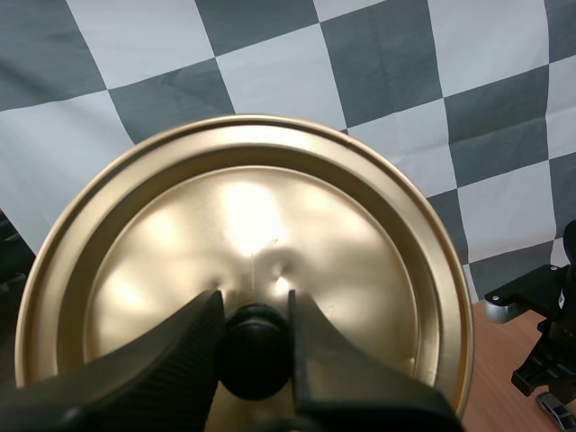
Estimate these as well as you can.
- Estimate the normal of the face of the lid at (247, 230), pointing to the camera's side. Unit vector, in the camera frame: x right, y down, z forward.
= [0.02, -0.07, -1.00]
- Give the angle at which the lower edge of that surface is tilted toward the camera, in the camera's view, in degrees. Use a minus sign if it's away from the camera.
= 2
